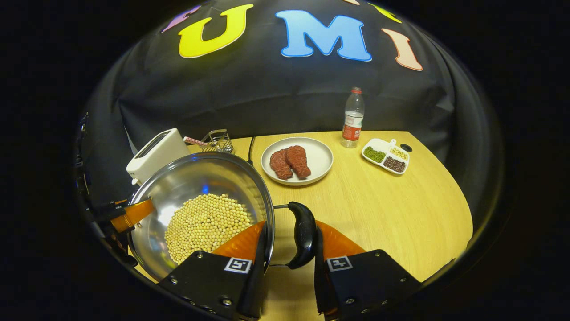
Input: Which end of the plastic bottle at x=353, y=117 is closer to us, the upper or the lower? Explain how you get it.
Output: Ends: upper x=356, y=87; lower x=348, y=147
Axis, lower to upper (right, down, forward): [-0.03, -0.85, -0.52]
Result: Upper
